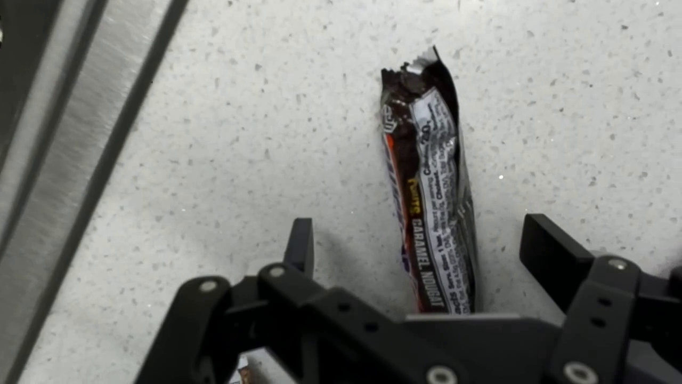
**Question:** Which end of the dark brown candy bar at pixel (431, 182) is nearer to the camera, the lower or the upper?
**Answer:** The upper end

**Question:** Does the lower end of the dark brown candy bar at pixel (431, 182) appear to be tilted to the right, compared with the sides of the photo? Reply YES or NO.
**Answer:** YES

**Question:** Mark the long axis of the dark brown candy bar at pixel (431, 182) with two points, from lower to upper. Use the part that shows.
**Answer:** (451, 314) and (411, 52)

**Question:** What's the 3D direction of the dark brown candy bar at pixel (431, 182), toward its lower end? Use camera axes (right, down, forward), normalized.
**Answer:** (0.21, 0.94, 0.28)

